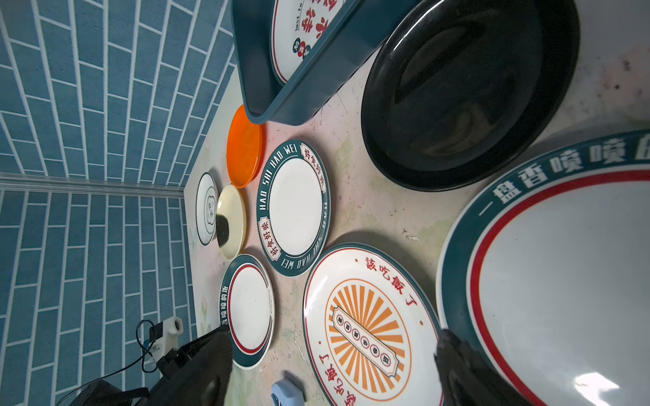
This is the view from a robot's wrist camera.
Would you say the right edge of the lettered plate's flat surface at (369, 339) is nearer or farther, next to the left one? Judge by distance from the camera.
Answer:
Nearer
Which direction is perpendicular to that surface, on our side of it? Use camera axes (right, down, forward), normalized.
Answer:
[-0.73, -0.04, -0.68]
